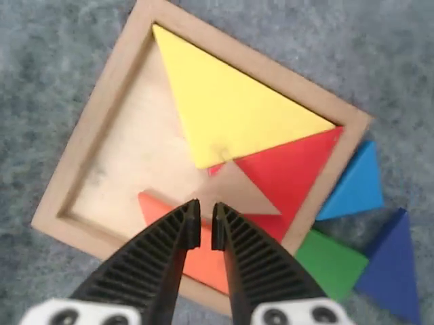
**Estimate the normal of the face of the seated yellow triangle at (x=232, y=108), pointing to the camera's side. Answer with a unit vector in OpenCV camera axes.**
x=0.01, y=0.11, z=-0.99

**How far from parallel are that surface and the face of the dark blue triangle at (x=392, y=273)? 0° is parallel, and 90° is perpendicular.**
4 degrees.

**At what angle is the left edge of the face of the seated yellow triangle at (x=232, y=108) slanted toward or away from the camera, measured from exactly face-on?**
Toward the camera by 4 degrees.

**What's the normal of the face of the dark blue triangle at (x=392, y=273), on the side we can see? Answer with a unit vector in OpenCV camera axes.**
x=0.08, y=0.10, z=-0.99

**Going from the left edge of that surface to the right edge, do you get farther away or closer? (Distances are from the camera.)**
Farther away.

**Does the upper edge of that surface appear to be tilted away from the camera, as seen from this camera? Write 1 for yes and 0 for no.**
0

